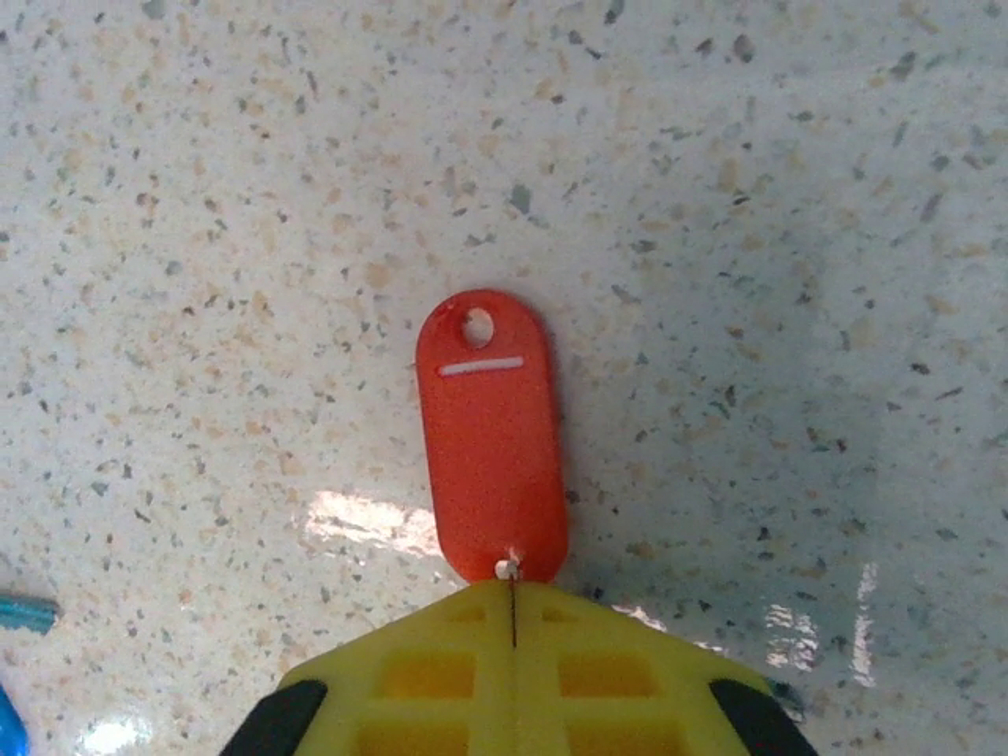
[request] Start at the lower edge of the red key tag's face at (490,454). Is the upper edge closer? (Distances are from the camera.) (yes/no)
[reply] Yes
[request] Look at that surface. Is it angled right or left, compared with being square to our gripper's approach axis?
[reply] Left
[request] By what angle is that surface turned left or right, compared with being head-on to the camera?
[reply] 14 degrees left
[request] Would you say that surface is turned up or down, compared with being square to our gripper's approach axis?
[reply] Up
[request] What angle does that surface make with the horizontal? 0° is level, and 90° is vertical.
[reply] 5 degrees
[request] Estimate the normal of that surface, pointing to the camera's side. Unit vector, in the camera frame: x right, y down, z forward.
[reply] (-0.21, 0.18, -0.96)
